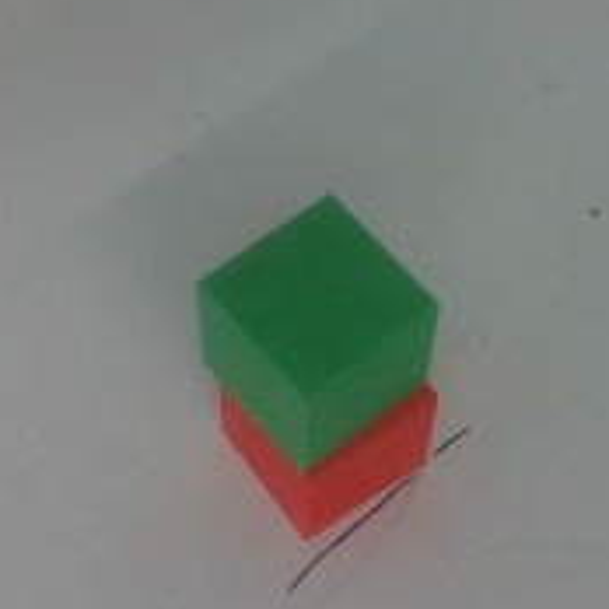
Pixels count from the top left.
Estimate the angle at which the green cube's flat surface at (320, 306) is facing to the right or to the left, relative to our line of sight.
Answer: Right by 2 degrees
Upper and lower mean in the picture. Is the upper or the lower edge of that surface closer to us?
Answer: Lower
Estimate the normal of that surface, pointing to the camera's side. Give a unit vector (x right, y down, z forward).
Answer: x=0.02, y=-0.37, z=-0.93
